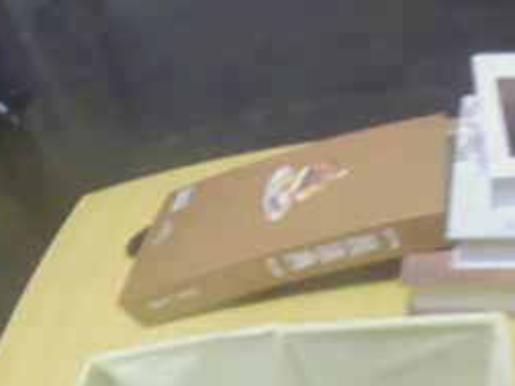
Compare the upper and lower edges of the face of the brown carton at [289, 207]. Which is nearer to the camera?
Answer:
lower
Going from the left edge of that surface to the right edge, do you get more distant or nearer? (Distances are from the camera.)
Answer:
nearer
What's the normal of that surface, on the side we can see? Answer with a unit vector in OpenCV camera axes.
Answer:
x=-0.46, y=-0.76, z=-0.45
